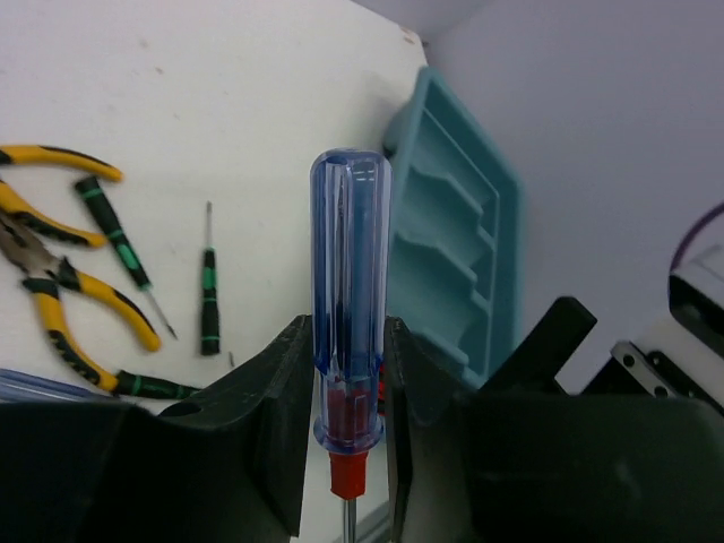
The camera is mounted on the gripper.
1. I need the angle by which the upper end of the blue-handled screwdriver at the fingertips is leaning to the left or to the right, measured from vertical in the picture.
0 degrees
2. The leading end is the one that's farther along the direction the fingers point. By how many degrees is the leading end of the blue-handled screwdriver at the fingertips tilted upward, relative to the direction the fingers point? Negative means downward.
60
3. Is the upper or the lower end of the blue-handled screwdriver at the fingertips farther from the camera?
lower
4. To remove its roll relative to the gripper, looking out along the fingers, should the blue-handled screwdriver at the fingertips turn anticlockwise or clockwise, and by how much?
turn it 2 degrees anticlockwise
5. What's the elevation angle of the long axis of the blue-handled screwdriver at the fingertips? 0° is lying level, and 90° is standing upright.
28 degrees
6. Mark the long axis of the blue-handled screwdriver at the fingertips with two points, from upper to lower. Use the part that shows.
(349,149) and (347,541)
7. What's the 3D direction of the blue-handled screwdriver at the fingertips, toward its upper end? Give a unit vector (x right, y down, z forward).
[0.02, -0.94, -0.35]
